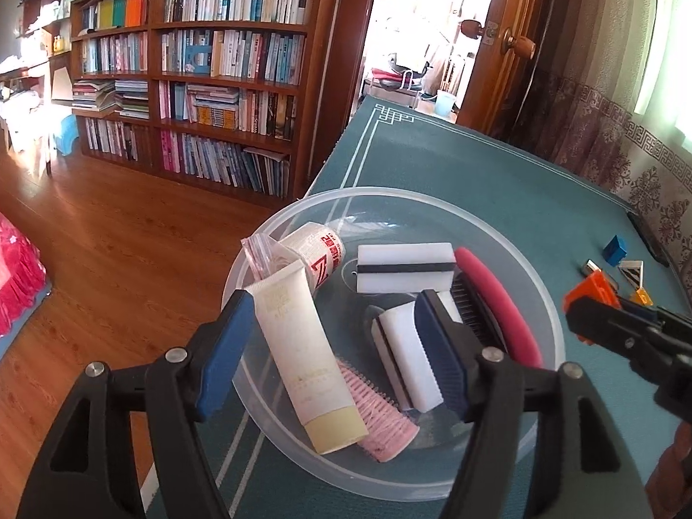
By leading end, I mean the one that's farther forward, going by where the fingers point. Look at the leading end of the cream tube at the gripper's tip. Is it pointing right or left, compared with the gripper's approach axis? Left
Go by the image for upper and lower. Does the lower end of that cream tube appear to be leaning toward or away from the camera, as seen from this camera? Toward the camera
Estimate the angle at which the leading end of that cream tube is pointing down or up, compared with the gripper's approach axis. 37° up
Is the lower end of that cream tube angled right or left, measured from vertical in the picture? Right
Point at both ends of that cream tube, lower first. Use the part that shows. (342, 448) and (272, 269)
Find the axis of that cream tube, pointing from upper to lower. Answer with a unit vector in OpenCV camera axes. x=0.39, y=0.81, z=-0.44
